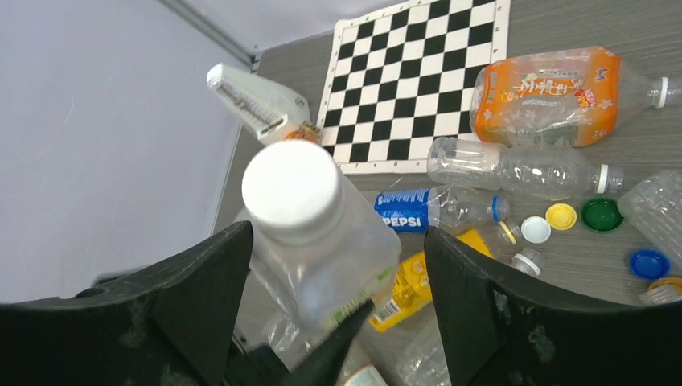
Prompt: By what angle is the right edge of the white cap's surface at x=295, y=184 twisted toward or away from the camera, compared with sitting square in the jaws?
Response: 6° toward the camera

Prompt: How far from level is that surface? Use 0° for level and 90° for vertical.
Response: 27°

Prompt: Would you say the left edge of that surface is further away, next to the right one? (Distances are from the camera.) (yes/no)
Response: yes

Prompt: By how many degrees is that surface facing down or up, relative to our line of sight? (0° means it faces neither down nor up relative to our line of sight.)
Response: 25° up

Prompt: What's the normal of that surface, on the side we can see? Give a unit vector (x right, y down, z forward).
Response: [-0.11, -0.39, -0.92]

